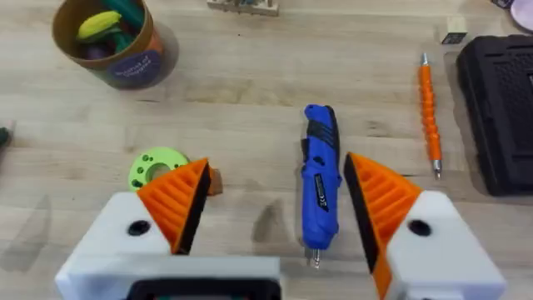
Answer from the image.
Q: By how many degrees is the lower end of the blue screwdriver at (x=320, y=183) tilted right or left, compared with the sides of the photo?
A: Left by 1°.
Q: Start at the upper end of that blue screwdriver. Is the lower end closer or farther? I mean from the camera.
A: Closer.
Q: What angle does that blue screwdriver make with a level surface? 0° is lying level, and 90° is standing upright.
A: 3°.
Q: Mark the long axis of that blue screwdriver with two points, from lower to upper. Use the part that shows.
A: (x=319, y=268) and (x=321, y=104)
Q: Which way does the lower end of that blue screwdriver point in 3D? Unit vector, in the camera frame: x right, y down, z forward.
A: (-0.07, 0.94, -0.34)
